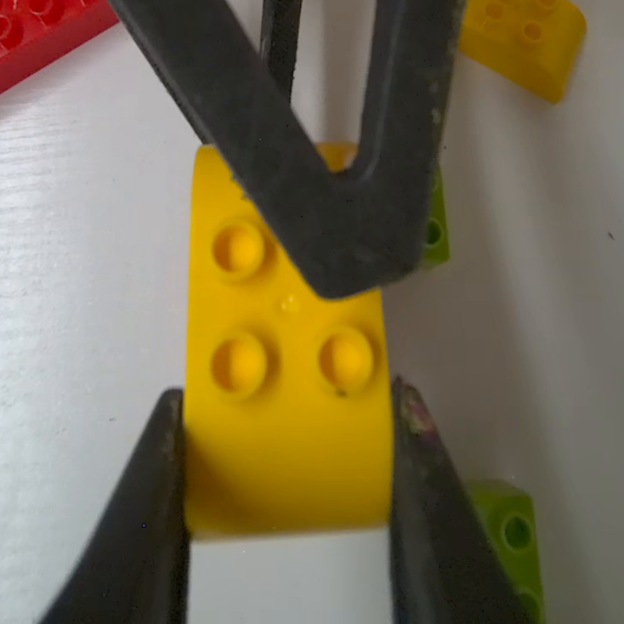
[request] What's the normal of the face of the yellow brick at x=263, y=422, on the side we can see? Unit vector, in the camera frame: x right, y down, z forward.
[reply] (0.08, 0.03, -1.00)
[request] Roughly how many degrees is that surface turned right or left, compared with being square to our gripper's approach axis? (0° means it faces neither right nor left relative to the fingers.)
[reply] 4° right
